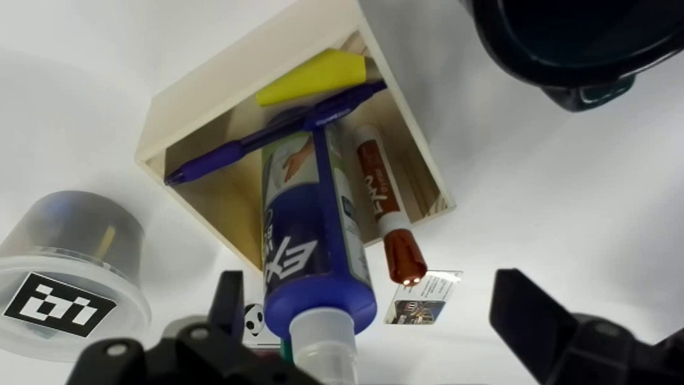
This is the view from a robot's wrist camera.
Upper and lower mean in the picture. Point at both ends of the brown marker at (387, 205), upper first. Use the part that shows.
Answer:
(362, 126) and (412, 285)
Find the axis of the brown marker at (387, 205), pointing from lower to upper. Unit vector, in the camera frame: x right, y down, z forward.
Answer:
x=-0.16, y=-0.68, z=0.71
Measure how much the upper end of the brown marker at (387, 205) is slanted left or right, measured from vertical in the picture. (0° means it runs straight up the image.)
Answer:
18 degrees left
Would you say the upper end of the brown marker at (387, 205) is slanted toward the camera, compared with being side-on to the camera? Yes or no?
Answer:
no
